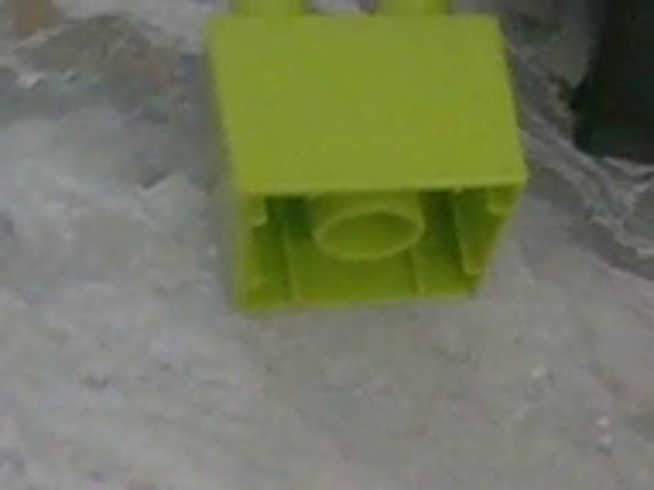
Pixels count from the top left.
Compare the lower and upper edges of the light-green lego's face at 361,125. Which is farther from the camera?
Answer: Upper.
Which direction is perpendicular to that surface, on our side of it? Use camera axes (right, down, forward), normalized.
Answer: [0.07, -0.40, -0.91]
